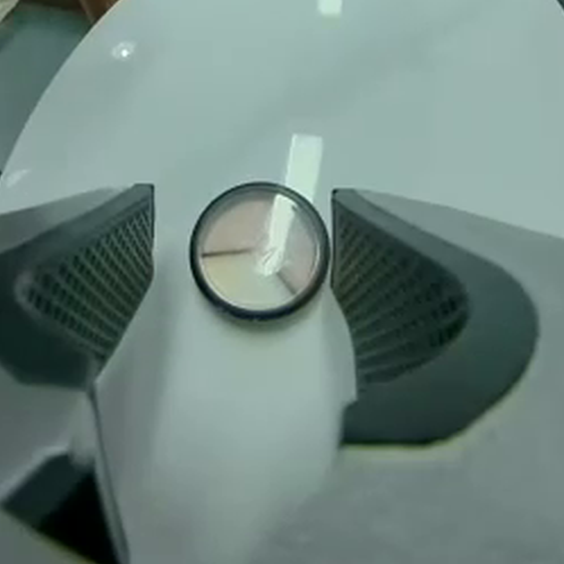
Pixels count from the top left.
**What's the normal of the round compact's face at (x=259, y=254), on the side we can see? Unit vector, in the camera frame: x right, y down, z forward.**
[-0.03, -0.14, -0.99]

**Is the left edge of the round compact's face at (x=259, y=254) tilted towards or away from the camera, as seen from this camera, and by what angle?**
Away from the camera by 5 degrees.

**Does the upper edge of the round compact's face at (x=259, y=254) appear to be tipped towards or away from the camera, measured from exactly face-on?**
Away from the camera.

